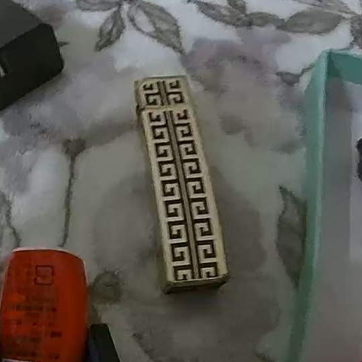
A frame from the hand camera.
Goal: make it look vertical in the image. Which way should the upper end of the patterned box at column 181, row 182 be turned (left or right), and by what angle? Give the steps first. Ends: upper column 155, row 75; lower column 200, row 290
Result: turn it 12° right
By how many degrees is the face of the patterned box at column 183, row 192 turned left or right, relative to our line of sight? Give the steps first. Normal (right, down, forward): x=0.12, y=-0.43, z=-0.89
Result: 8° right
